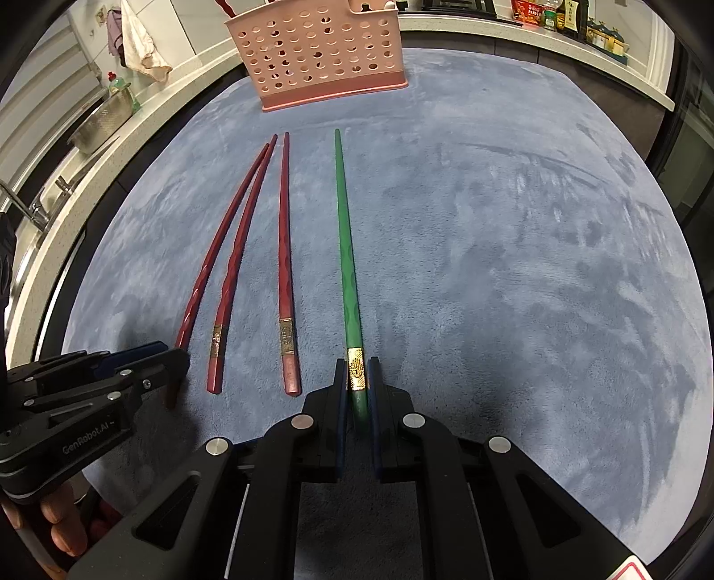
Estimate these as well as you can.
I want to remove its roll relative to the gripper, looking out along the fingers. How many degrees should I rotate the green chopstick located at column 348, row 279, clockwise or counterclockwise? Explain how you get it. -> Ends: upper column 336, row 129; lower column 362, row 430
Axis, lower to upper (right, down, forward): x=-0.09, y=-0.87, z=0.49
Fingers: x=0.00, y=-0.22, z=0.98
Result: Turn it 7 degrees clockwise
